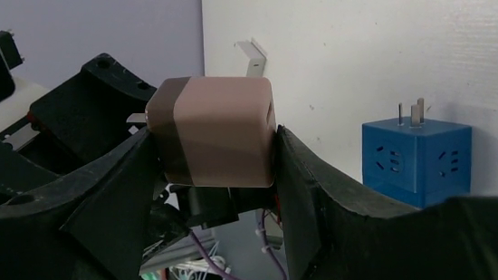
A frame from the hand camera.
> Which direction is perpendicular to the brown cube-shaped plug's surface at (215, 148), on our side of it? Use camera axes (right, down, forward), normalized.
[-0.09, 0.64, -0.76]
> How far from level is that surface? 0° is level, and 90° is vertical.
60 deg.
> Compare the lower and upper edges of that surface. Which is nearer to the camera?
The upper edge.
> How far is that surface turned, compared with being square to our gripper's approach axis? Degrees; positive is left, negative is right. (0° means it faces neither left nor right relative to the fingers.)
7
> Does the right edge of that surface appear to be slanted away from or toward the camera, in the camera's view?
Toward.
